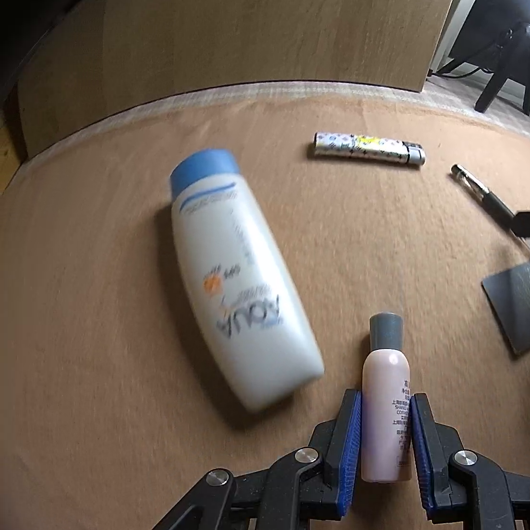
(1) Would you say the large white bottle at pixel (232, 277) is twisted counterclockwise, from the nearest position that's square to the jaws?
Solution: Yes.
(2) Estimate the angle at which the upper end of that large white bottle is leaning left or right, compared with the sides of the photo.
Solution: 20 degrees left.
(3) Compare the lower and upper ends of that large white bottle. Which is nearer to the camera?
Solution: Lower.
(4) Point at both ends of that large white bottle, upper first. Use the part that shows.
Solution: (197, 152) and (284, 397)
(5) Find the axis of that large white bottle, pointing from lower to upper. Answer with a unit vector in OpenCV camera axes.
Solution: (-0.36, -0.81, 0.46)
